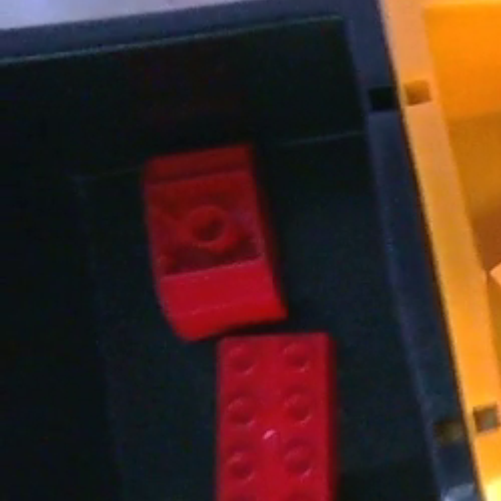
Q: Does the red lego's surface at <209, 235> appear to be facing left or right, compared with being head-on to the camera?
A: Left.
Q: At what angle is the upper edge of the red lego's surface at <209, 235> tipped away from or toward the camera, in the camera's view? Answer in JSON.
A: {"direction": "away", "degrees": 14}
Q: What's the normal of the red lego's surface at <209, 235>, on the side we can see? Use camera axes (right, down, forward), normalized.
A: (-0.20, -0.23, -0.95)
